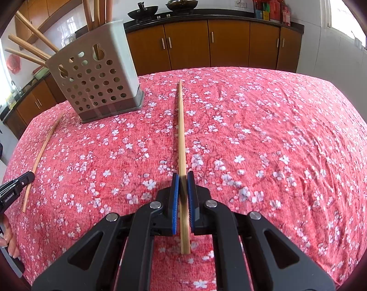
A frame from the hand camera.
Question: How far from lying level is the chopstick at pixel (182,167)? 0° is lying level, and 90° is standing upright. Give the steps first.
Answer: Ends: upper (180,79); lower (185,254)
Axis, lower to upper (right, down, forward): x=-0.03, y=-0.79, z=0.62
Up: x=-0.11, y=-0.62, z=-0.78
Result: 1°

